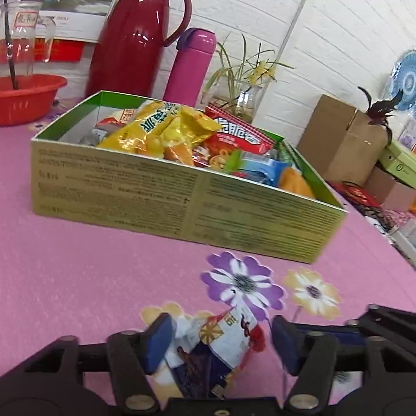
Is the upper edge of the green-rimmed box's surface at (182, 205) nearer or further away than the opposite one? nearer
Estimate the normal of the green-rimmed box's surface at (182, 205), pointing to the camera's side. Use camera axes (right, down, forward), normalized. (0.07, 0.57, -0.82)
